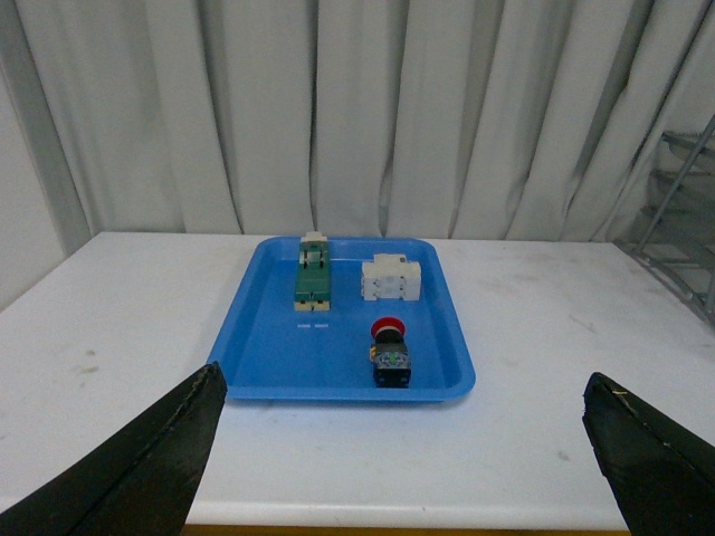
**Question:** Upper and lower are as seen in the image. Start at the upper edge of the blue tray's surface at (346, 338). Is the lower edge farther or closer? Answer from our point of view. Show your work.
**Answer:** Normal (right, down, forward): x=0.01, y=-0.86, z=-0.51
Result: closer

